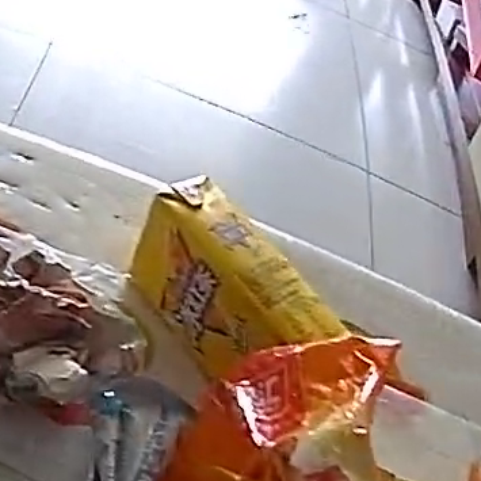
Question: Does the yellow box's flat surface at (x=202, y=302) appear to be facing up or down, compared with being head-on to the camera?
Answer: Down.

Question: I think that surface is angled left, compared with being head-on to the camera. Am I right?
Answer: Yes.

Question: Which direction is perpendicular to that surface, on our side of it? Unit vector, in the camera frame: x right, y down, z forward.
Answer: x=-0.64, y=0.26, z=-0.72

